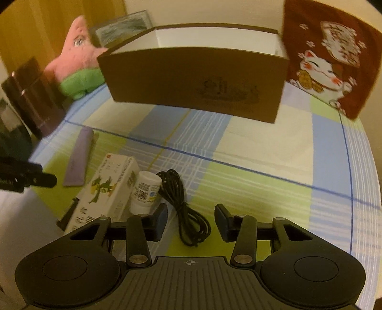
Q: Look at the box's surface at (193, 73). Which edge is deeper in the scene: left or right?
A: the left edge
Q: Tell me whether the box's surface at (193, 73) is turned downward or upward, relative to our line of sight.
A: down
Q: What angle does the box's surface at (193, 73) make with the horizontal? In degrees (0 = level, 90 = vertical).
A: 88 degrees
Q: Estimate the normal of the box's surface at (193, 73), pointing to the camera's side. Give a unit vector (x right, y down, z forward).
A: x=-0.34, y=0.77, z=-0.54
